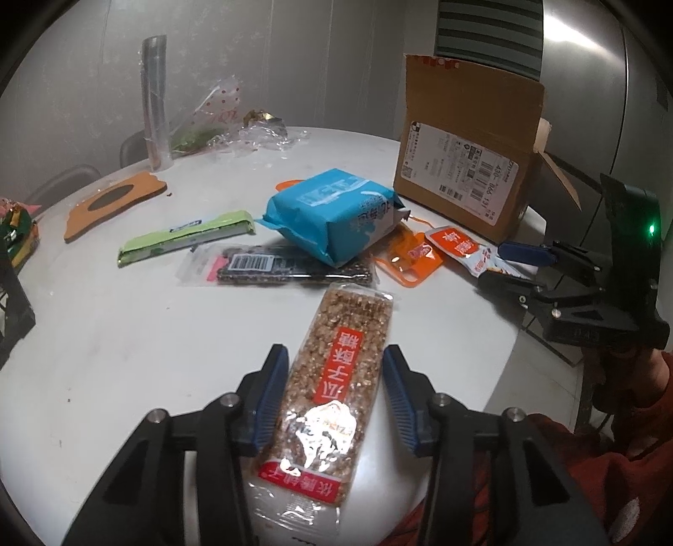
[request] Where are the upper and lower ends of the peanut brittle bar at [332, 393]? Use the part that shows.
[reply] [358, 286] and [303, 497]
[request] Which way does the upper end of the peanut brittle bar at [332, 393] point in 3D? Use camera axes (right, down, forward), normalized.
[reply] x=0.22, y=-0.65, z=0.73
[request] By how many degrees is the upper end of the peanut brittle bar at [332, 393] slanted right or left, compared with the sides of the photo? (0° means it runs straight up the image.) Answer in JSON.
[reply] {"direction": "right", "degrees": 15}
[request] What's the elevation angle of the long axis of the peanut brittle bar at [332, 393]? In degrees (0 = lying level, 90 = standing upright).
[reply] 2 degrees
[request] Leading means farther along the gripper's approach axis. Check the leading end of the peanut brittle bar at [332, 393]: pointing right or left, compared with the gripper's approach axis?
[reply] Right
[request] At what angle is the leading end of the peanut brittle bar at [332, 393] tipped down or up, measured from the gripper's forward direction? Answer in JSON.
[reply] {"direction": "up", "degrees": 29}
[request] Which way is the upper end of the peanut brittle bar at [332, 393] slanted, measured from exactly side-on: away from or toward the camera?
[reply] Away
